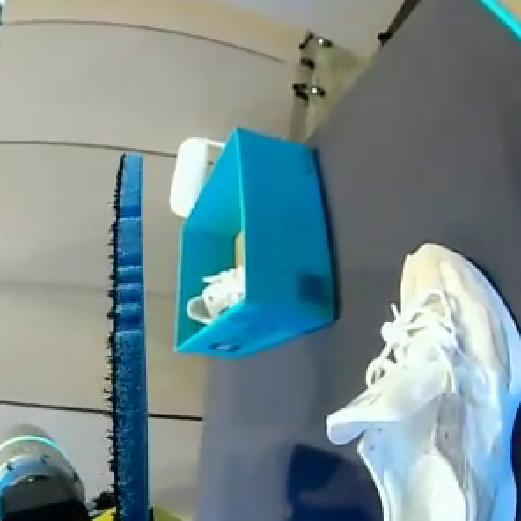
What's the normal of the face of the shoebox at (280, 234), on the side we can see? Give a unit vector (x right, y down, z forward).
x=0.43, y=-0.39, z=-0.81
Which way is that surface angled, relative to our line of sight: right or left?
right
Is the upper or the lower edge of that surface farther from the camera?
upper
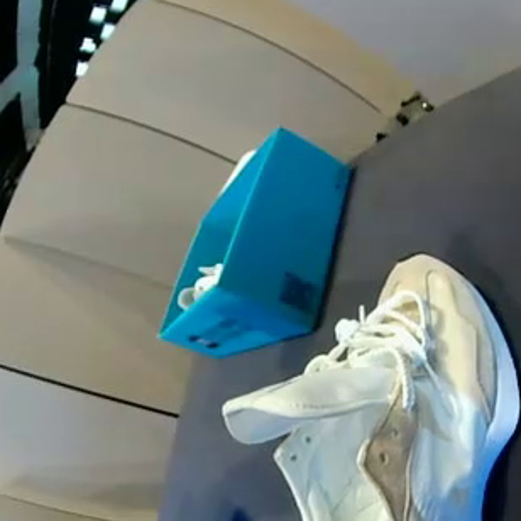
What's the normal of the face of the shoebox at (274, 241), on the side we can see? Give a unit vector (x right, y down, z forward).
x=0.45, y=-0.33, z=-0.83
